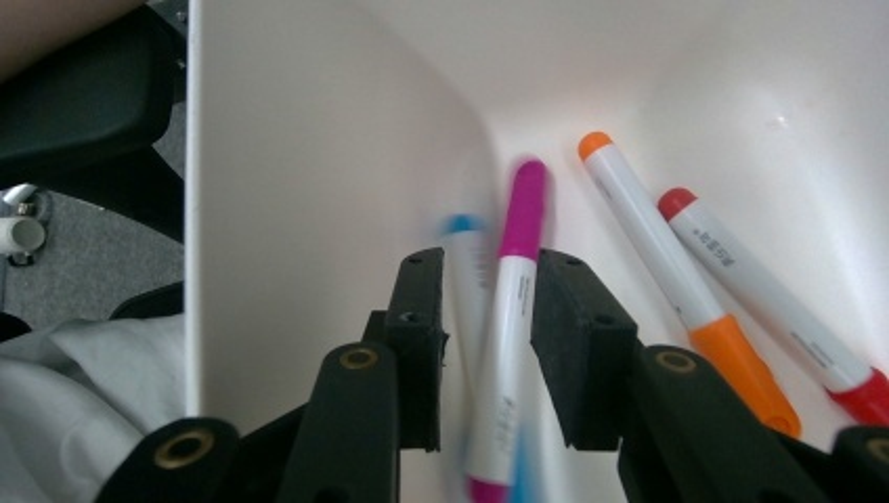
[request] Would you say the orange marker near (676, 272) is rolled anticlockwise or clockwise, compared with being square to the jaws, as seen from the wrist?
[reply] Anticlockwise
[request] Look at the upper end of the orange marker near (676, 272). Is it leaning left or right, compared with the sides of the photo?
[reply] Left
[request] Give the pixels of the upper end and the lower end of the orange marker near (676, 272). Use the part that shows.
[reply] (584, 136) and (789, 438)
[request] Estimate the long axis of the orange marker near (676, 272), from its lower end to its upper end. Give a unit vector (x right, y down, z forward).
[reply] x=-0.44, y=-0.85, z=0.29
